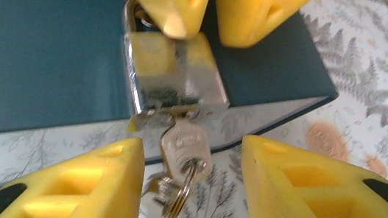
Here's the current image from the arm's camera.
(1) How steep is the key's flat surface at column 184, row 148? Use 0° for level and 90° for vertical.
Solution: 24 degrees
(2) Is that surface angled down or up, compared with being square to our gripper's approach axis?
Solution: Up
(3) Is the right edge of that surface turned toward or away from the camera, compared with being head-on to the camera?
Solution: Away from the camera
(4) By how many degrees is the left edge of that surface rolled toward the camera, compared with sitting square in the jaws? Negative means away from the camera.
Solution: 18
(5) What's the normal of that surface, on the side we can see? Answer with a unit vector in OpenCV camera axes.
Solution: [0.32, 0.06, -0.94]
